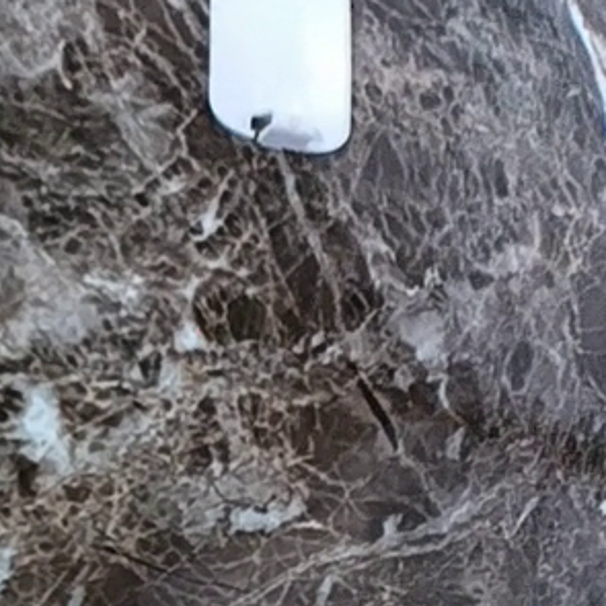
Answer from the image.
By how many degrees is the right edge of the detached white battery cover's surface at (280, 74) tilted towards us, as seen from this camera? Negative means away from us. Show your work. Normal (right, down, forward): [0.34, 0.02, -0.94]
Result: -19
